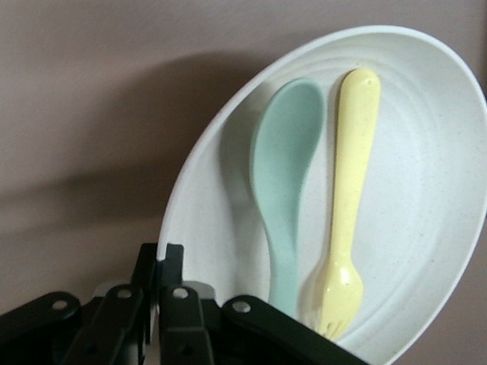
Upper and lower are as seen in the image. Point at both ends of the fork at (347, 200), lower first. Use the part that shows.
(333, 340) and (360, 69)
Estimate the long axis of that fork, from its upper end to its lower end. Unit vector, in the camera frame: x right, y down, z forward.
[-0.03, 0.94, 0.34]
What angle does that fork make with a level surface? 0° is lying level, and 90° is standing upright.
1 degree
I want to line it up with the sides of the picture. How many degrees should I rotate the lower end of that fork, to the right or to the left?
turn it 6 degrees right
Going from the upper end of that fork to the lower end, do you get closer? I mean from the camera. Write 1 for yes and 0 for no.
0
